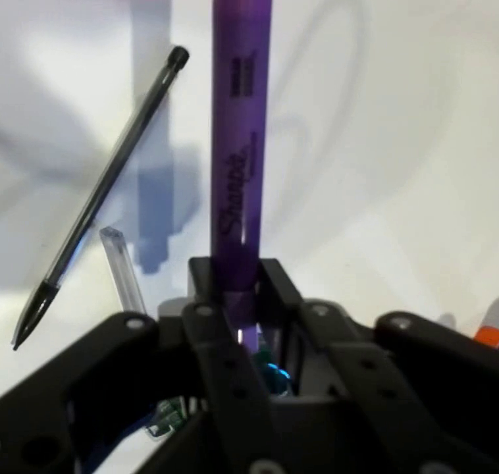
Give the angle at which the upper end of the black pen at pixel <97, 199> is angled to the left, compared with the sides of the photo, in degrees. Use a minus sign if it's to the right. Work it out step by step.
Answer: Ends: upper <182, 46>; lower <13, 349>
Result: -29
